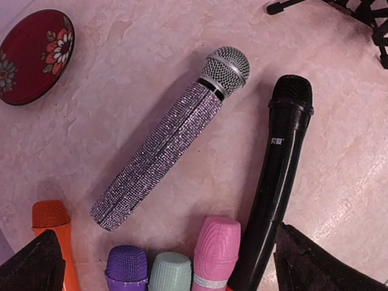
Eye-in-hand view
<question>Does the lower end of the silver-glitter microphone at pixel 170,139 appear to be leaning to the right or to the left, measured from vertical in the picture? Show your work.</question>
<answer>Ends: lower 101,226; upper 238,50
Result: to the left</answer>
